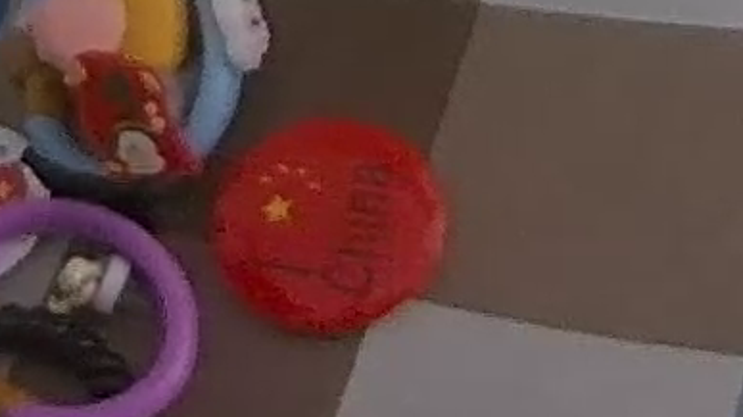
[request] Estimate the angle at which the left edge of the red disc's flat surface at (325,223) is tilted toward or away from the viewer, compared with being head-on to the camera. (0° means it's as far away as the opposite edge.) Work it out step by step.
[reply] Normal (right, down, forward): [-0.27, -0.30, -0.91]
Result: 18 degrees away from the viewer
